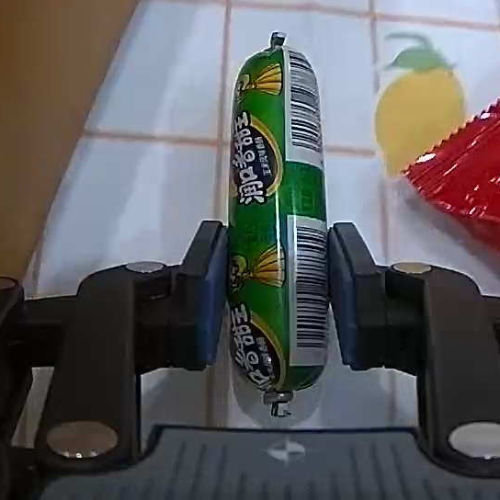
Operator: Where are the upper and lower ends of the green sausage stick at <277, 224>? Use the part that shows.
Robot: <275, 32> and <279, 415>
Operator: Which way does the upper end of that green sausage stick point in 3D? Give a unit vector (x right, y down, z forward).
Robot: (0.01, -0.97, 0.25)
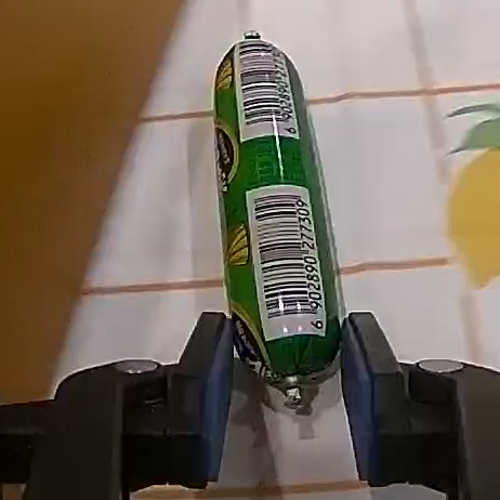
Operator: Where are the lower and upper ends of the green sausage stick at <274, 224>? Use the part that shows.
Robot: <302, 415> and <247, 32>
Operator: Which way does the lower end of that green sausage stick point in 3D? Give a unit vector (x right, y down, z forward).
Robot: (0.11, 0.89, -0.45)
